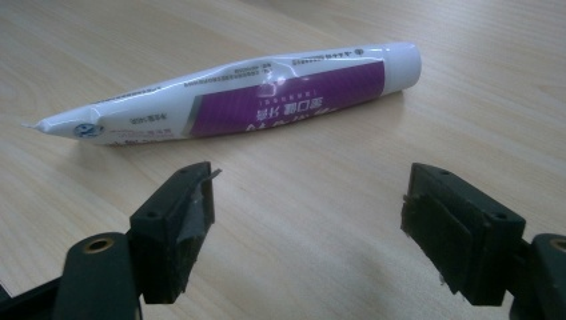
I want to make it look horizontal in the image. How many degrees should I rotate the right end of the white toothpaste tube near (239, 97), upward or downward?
turn it downward by 11 degrees
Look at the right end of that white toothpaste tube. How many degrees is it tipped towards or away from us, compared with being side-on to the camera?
away from us by 5 degrees
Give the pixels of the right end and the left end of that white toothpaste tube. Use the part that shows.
(420, 63) and (36, 136)
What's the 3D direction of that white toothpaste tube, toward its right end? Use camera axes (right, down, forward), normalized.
(0.96, -0.22, 0.16)
